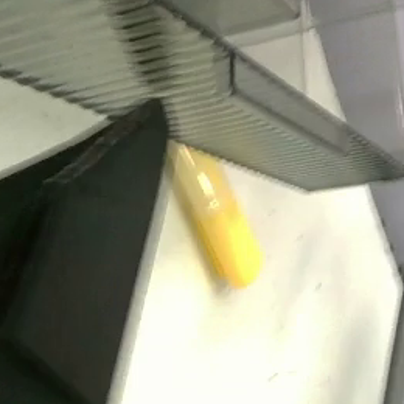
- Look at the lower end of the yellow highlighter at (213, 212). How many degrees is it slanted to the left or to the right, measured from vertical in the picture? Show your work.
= Ends: lower (249, 284); upper (179, 142)
Result: 26 degrees right
